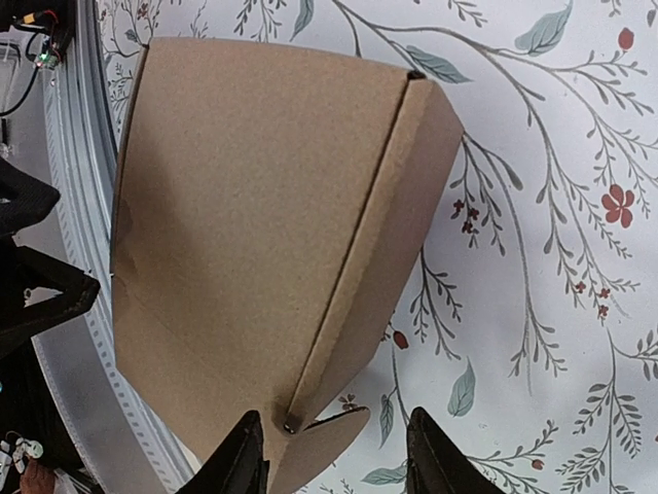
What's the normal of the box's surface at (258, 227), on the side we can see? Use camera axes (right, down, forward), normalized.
(-0.48, 0.15, -0.87)

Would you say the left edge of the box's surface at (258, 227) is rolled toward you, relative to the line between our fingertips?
no

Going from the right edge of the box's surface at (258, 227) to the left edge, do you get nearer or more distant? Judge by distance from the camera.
more distant

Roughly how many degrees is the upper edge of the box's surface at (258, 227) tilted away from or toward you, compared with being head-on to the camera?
8 deg toward me

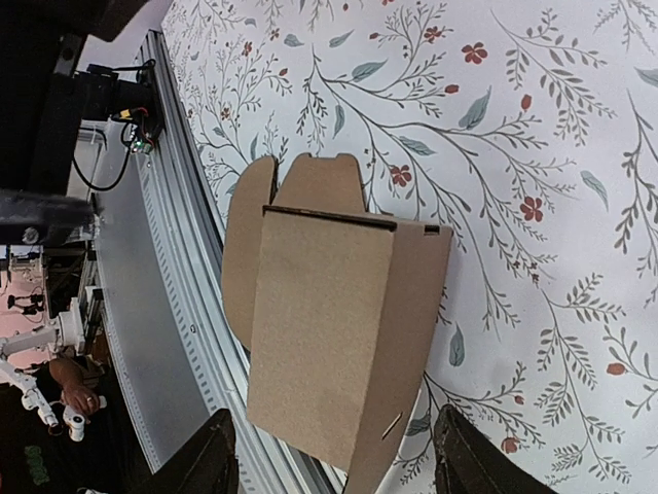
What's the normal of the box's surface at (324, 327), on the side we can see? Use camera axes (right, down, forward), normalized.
(-0.53, 0.02, -0.85)

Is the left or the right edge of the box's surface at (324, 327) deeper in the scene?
the left edge

